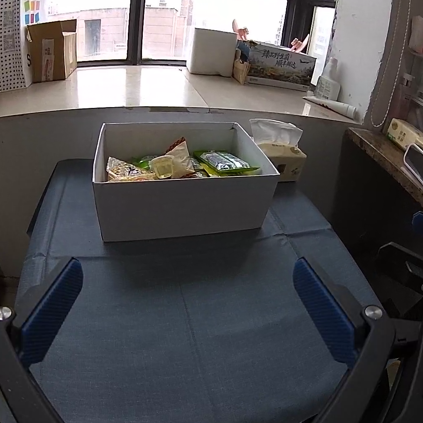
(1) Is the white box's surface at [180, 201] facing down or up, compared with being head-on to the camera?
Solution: Down
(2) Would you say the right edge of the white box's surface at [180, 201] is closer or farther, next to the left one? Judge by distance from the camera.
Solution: Farther
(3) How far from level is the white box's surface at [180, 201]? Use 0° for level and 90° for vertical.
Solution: 89°
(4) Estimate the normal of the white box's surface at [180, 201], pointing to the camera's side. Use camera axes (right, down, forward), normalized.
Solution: [0.27, 0.66, -0.70]
